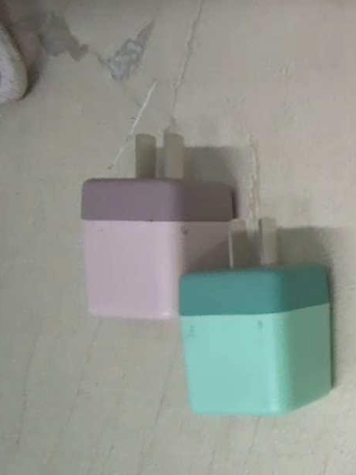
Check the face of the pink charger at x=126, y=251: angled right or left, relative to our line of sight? left
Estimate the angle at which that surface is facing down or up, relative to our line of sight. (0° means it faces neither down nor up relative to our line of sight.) 5° down
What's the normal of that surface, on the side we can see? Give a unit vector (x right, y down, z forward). x=-0.76, y=0.04, z=-0.65
